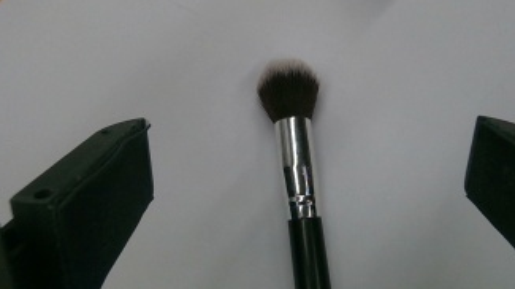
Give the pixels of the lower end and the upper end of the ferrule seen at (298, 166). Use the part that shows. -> (305, 218) and (290, 117)
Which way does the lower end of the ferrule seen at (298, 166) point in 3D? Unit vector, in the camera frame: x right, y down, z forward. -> (0.11, 0.96, -0.24)
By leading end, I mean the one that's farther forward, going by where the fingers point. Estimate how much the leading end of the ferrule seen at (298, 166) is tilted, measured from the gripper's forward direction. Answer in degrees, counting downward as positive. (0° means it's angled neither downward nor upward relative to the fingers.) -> -53
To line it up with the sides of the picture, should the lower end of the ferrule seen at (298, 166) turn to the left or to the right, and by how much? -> Turn it 8 degrees left
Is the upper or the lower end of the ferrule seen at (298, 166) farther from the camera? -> Upper
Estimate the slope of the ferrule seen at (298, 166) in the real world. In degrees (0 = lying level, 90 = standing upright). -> 5 degrees
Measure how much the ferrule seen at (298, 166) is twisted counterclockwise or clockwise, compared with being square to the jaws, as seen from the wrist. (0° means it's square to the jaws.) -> 9 degrees CCW
